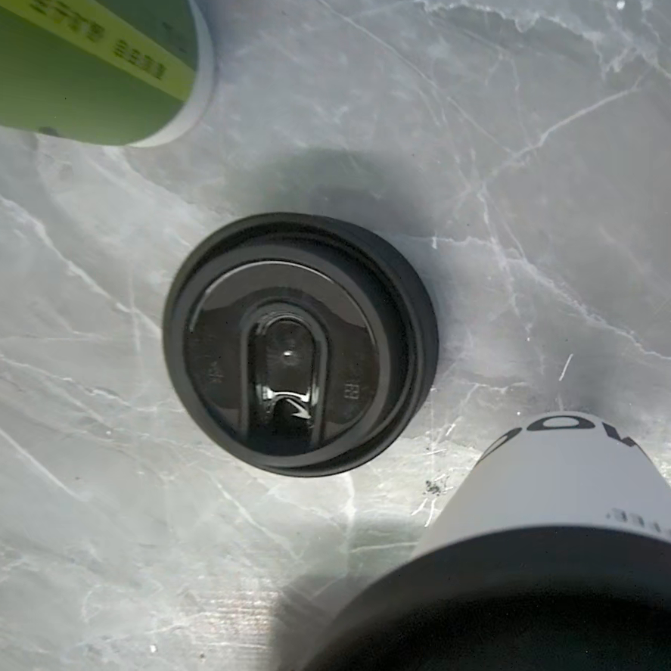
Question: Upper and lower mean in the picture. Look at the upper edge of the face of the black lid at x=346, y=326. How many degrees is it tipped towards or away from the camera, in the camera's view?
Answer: 7 deg towards

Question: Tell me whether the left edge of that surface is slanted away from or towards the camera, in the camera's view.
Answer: away

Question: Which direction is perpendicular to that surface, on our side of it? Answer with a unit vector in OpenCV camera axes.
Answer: [-0.32, 0.14, -0.94]

